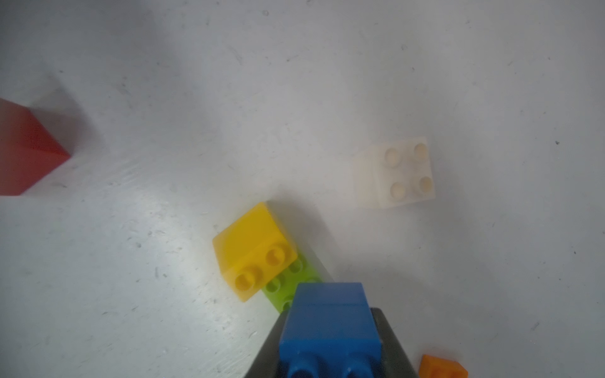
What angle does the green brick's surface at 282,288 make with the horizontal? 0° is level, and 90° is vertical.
5°
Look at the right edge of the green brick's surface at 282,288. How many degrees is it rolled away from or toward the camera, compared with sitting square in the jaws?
7° away from the camera
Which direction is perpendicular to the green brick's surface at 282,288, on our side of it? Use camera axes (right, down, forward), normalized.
(0.09, -0.04, -0.99)
